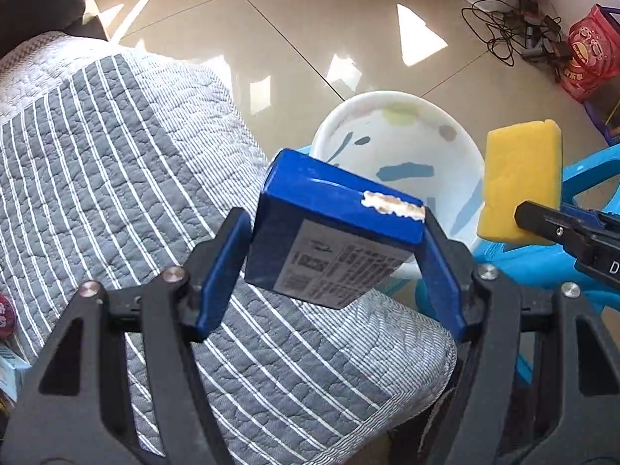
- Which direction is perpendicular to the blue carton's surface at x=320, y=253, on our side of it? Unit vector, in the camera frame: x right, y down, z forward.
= (-0.20, 0.76, -0.62)
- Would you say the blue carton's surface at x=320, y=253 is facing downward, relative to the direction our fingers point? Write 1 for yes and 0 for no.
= 1
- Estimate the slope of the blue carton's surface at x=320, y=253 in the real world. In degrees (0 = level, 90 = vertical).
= 65 deg
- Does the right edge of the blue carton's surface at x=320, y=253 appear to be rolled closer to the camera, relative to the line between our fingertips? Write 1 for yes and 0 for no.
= 1
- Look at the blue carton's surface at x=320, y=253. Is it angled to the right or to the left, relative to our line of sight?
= Left
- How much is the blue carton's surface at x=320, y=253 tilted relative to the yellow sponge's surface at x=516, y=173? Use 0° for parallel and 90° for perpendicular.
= 70 deg
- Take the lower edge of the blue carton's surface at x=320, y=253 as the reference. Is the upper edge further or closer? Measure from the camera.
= Closer
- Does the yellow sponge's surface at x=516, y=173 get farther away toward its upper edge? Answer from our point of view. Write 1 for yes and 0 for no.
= 1
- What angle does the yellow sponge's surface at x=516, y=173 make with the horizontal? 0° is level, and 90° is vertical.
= 63 deg
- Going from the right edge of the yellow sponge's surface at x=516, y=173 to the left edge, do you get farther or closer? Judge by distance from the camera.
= Farther
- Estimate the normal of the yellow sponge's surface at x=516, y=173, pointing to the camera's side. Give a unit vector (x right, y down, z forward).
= (-0.81, -0.20, -0.55)
